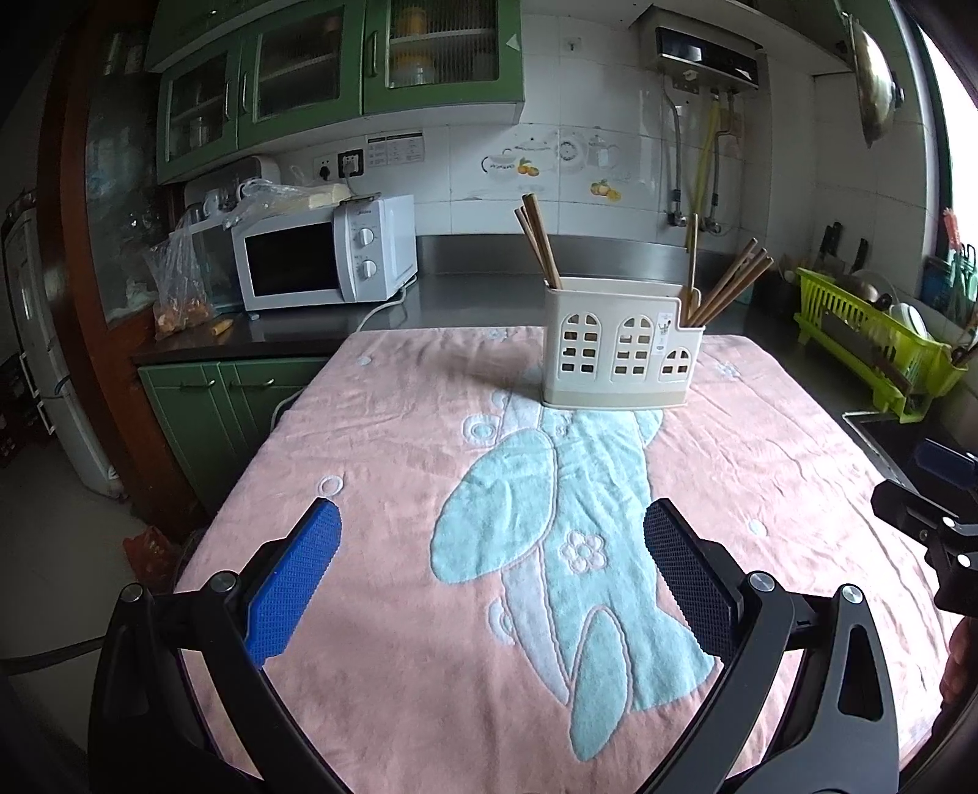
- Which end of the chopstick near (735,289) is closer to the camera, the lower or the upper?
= The upper end.
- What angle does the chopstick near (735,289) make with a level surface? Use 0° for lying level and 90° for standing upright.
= 58°.
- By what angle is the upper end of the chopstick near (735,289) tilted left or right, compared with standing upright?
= 32° right.
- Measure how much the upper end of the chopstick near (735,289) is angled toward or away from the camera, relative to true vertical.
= 3° toward the camera.
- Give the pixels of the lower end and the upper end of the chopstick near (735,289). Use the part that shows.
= (700,324) and (769,254)
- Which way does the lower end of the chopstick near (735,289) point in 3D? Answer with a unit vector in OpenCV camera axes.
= (-0.38, 0.53, 0.76)
